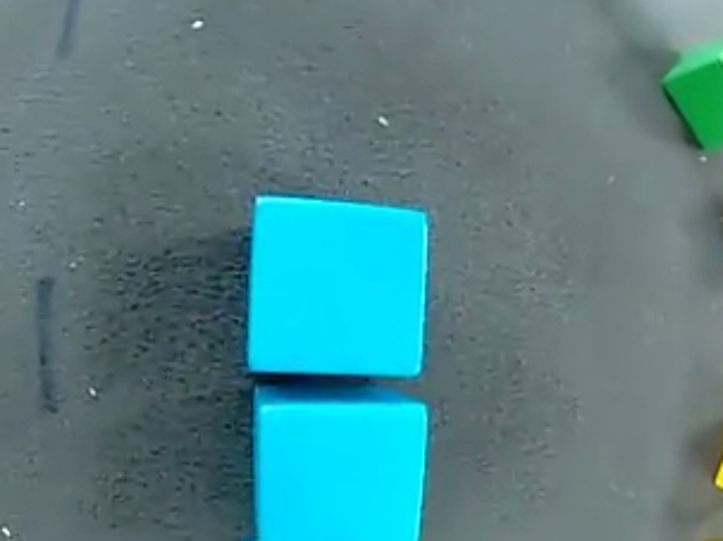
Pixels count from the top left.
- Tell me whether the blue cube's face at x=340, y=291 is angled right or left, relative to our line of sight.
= right
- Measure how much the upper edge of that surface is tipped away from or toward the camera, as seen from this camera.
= 5 degrees away from the camera
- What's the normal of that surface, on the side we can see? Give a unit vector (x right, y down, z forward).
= (0.24, -0.13, -0.96)
